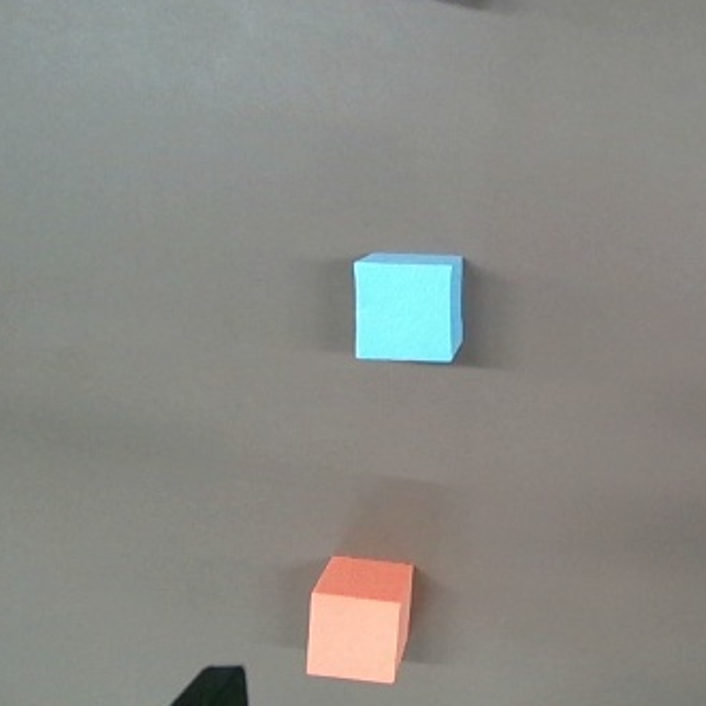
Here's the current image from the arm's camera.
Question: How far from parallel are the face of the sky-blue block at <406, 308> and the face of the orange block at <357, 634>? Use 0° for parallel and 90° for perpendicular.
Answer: 4 degrees.

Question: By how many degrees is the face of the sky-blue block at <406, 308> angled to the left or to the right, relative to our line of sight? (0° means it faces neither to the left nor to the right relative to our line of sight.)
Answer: 11 degrees left.

